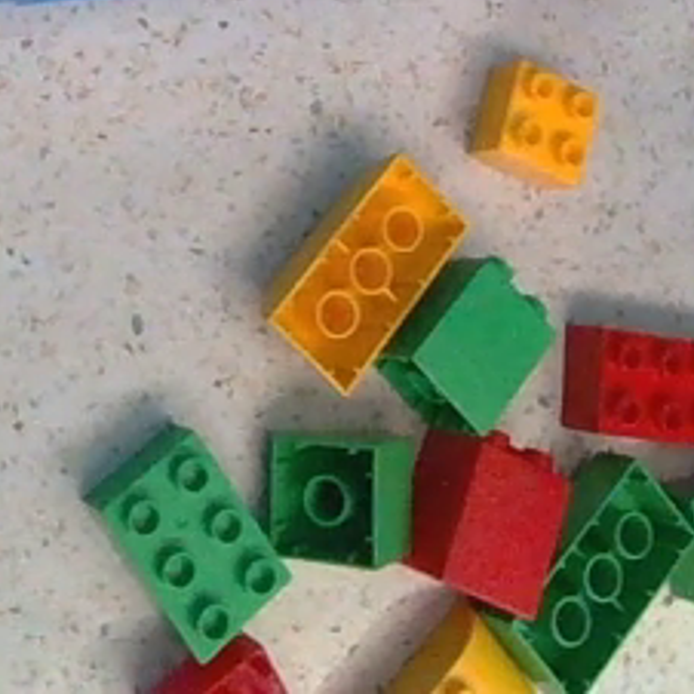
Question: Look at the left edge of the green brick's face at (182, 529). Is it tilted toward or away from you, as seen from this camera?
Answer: toward

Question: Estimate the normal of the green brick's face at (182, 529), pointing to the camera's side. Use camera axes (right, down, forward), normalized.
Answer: (0.40, 0.01, -0.92)

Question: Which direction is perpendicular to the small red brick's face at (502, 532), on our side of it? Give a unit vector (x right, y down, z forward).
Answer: (0.41, 0.04, -0.91)

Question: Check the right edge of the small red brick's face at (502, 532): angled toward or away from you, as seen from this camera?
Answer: away

